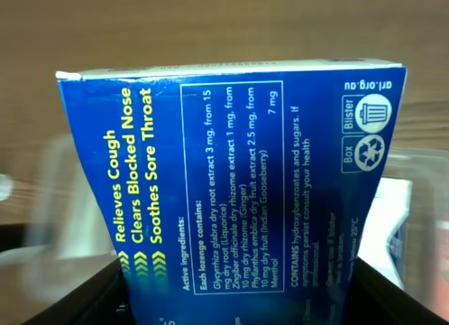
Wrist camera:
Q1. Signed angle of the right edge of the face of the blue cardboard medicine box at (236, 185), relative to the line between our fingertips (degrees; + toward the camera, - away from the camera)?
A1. -1

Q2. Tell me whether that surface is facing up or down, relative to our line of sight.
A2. down

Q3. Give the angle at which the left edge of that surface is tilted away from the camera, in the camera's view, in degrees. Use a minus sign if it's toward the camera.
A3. 0

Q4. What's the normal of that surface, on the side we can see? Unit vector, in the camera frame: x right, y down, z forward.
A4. [-0.04, 0.28, -0.96]

